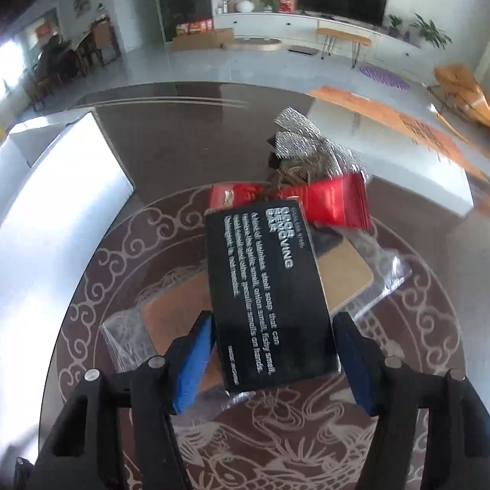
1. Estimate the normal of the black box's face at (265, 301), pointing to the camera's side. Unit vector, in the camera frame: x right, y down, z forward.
(-0.10, -0.44, -0.89)
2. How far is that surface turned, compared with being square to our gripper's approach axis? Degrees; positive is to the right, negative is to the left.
0
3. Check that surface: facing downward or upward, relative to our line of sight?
Up.
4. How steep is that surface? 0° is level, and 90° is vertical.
2 degrees.
